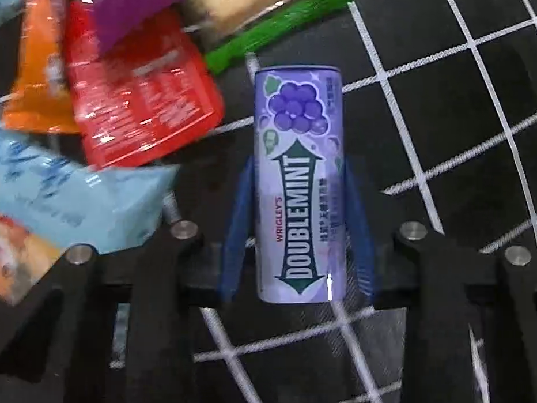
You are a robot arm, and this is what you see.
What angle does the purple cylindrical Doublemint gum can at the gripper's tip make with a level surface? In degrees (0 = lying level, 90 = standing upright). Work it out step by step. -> Ends: lower (305, 304); upper (297, 65)
Axis, upper to lower (right, down, forward): x=0.03, y=0.98, z=0.17
Up: x=-0.02, y=0.08, z=-1.00
Result: 5°
